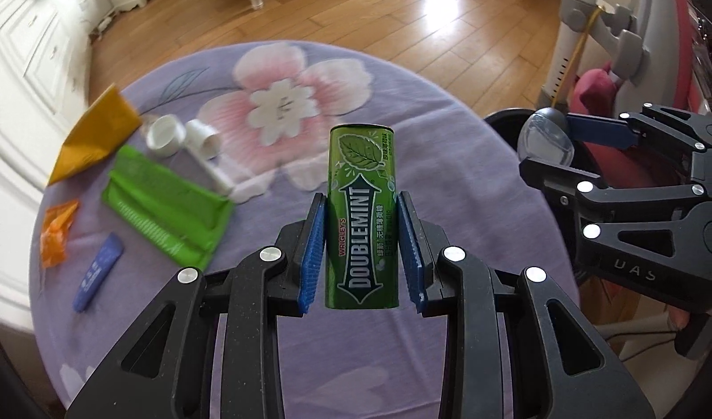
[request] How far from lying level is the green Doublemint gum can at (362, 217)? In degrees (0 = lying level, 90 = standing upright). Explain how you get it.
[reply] Ends: upper (361, 124); lower (362, 310)
Axis, lower to upper (right, down, forward): (0.00, -0.98, 0.18)
Up: (-0.02, -0.28, -0.96)
Result: 6 degrees
